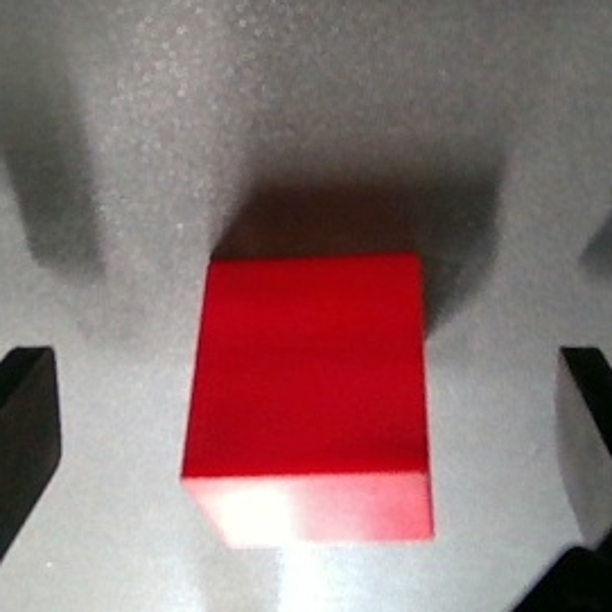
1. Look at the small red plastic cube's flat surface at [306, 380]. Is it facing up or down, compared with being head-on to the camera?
Up
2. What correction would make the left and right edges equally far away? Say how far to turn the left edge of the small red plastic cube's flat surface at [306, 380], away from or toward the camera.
Turn it toward the camera by 6°
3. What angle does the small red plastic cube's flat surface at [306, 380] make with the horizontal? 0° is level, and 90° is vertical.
87°
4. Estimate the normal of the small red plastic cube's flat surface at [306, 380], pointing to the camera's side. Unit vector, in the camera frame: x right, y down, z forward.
(-0.09, -0.52, -0.85)
